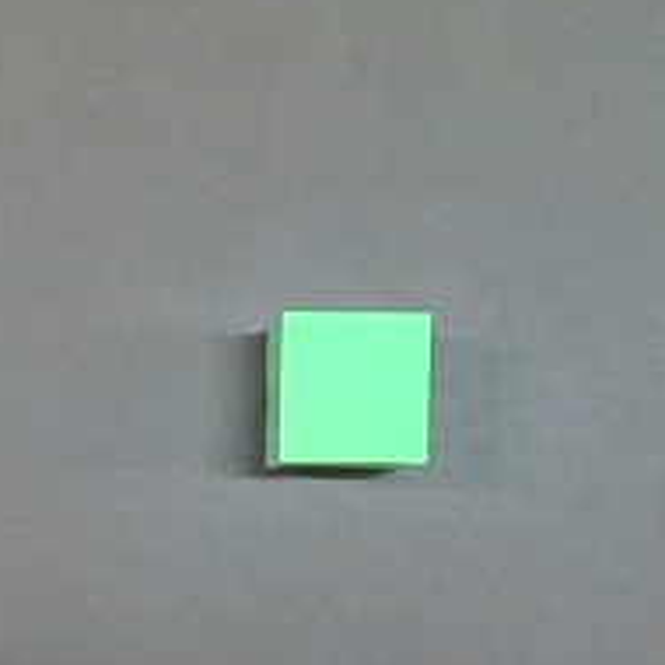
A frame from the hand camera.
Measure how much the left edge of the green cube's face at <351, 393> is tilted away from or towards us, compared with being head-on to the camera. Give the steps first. Normal (right, down, forward): (0.09, -0.02, -1.00)
Result: 6° towards us
